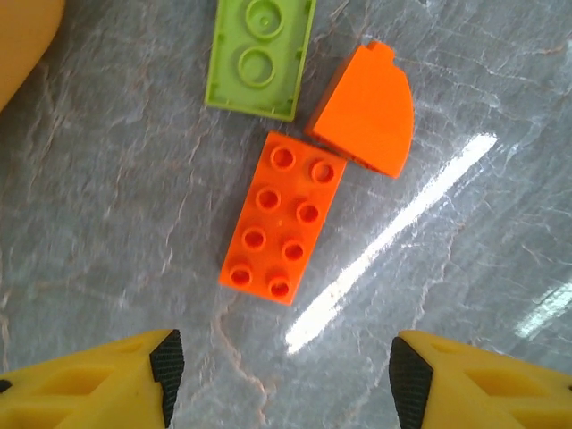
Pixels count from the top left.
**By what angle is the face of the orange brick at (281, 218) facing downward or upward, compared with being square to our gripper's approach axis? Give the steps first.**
Normal (right, down, forward): x=0.04, y=0.21, z=-0.98
Fingers: x=0.00, y=-0.43, z=0.90
Result: Up by 14°

